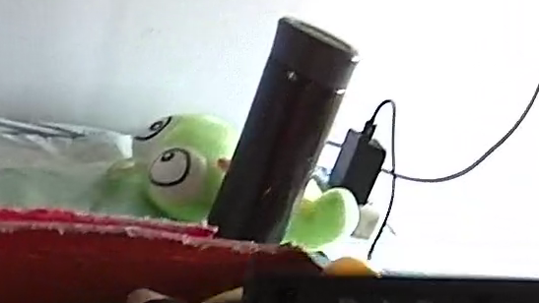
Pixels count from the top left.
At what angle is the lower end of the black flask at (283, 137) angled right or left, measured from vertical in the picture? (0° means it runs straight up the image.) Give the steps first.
Ends: lower (238, 244); upper (322, 29)
Result: Left by 21 degrees.
